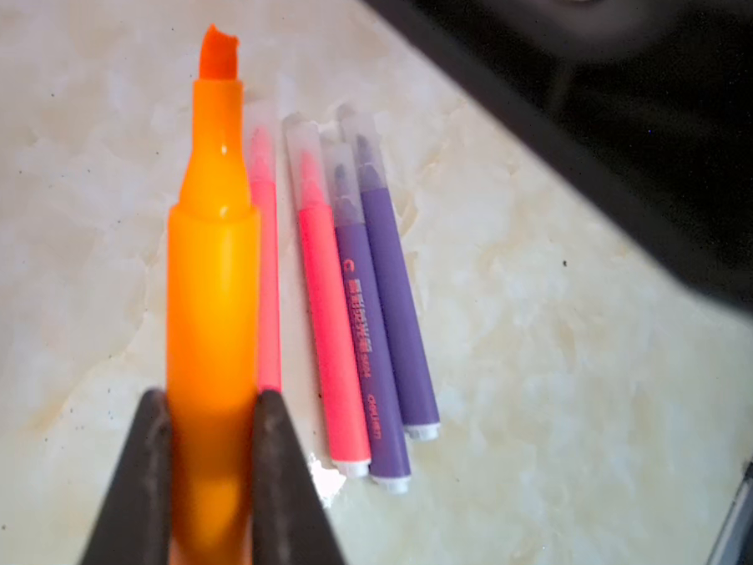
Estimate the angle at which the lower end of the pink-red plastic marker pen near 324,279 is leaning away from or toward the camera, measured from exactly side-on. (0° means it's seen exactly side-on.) toward by 5 degrees
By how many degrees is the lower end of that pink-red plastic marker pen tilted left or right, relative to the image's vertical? right by 8 degrees
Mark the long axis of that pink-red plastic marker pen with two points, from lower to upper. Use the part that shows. 353,476 and 299,114
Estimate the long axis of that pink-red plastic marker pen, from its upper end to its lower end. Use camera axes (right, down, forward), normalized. (0.15, 0.99, -0.06)
